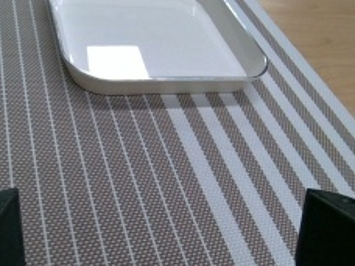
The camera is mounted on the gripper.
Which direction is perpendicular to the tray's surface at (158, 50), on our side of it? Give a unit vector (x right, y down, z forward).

x=0.28, y=-0.68, z=-0.68

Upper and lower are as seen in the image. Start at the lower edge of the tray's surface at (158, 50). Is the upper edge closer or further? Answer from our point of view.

Further.

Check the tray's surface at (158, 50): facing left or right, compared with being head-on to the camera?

Right.

